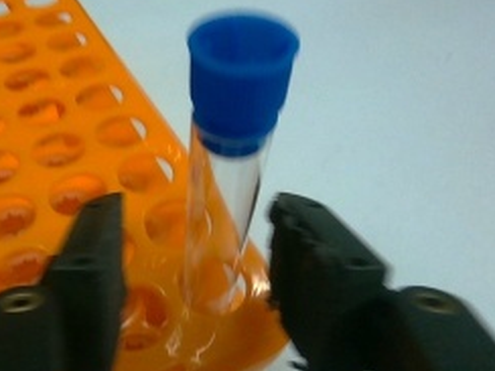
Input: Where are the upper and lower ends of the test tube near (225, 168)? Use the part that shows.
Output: (244, 12) and (208, 313)
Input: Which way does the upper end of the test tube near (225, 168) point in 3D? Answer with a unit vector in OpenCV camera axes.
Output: [0.11, -0.66, -0.74]
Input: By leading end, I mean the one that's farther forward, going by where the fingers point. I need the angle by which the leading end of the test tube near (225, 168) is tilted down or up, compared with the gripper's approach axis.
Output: Down by 55°.
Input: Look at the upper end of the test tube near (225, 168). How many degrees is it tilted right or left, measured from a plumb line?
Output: Left by 2°.
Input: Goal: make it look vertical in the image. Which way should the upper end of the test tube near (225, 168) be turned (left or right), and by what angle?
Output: Turn it left by 7°.
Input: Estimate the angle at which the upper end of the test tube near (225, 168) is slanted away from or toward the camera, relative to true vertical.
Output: Toward by 3°.
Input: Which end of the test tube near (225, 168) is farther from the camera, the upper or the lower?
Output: Lower.
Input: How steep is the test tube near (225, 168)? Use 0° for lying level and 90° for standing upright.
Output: 87°.
